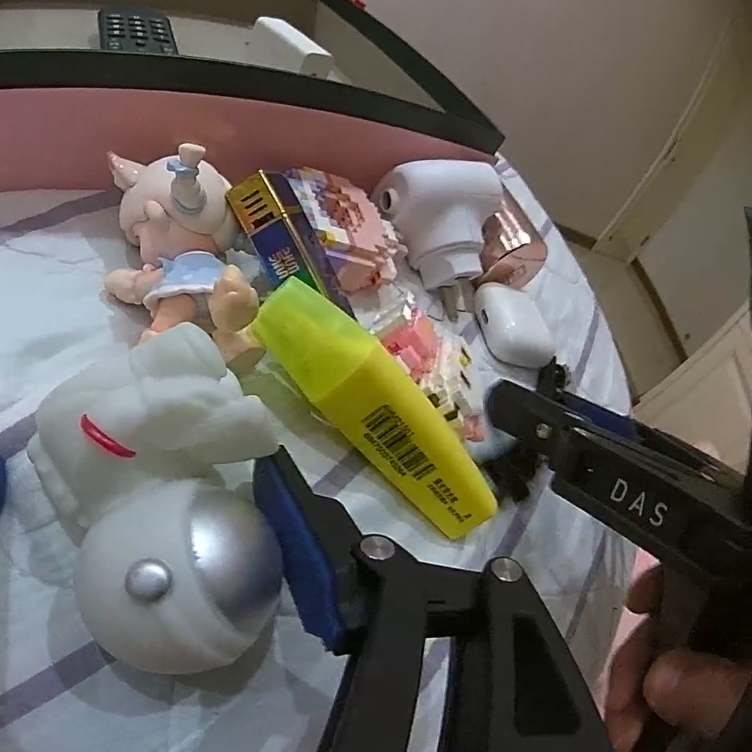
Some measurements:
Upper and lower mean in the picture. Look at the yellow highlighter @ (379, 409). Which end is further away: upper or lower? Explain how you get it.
Ends: upper (268, 296); lower (480, 528)
Axis, lower to upper (right, down, forward): x=-0.65, y=-0.67, z=-0.36
Result: lower
